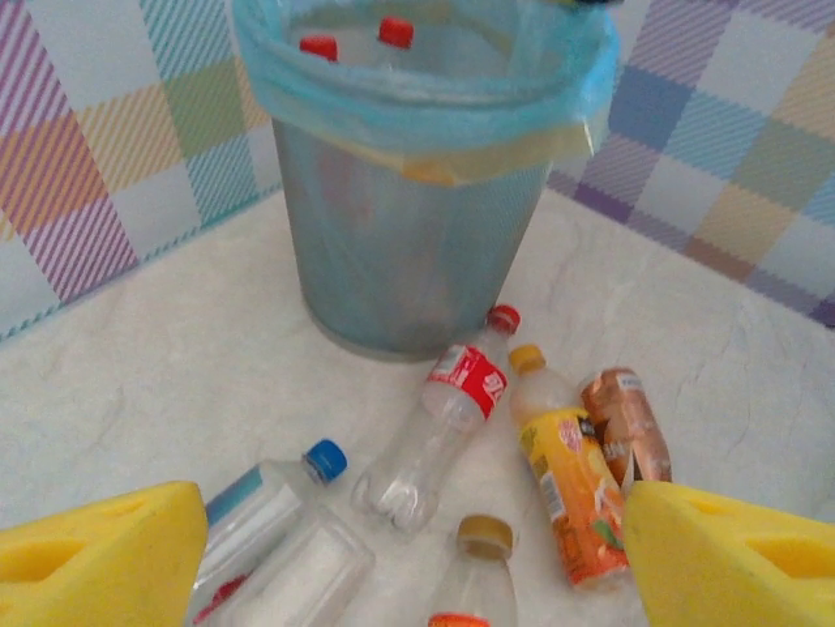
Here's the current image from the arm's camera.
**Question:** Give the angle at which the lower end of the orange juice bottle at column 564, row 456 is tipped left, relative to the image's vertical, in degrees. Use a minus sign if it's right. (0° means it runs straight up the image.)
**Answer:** -20

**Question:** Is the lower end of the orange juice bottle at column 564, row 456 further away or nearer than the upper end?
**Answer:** nearer

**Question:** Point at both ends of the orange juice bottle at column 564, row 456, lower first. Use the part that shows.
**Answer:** column 609, row 583 and column 524, row 345

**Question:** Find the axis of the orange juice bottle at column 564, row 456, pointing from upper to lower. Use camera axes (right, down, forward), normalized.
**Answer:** x=0.13, y=0.71, z=-0.70

